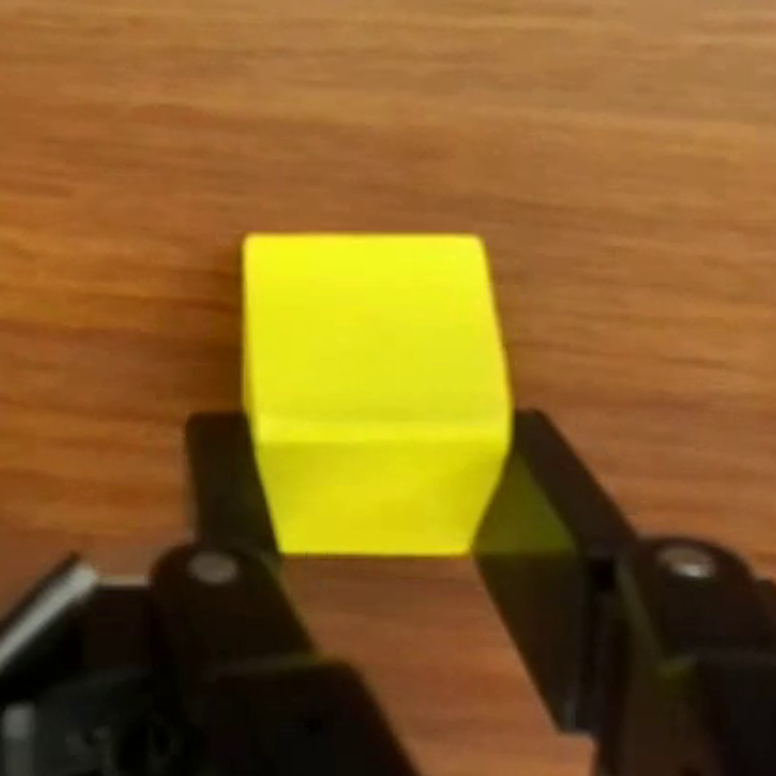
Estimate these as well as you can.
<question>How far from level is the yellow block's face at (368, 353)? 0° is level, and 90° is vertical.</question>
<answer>47 degrees</answer>
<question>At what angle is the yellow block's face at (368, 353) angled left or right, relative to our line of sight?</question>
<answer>Right by 7 degrees</answer>
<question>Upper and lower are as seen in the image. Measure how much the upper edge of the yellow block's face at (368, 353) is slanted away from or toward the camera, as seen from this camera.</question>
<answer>Away from the camera by 38 degrees</answer>
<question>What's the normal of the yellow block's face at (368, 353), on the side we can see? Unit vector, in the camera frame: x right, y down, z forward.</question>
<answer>[0.10, -0.60, -0.80]</answer>
